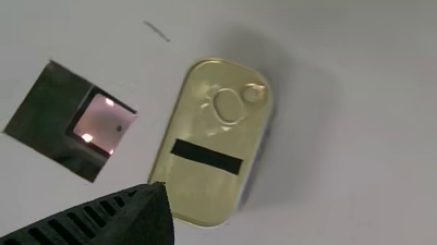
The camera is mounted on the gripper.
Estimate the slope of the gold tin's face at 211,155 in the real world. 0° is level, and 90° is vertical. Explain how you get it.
Normal (right, down, forward): (-0.19, -0.10, -0.98)
Up: (-0.22, -0.11, -0.97)
Result: 2°
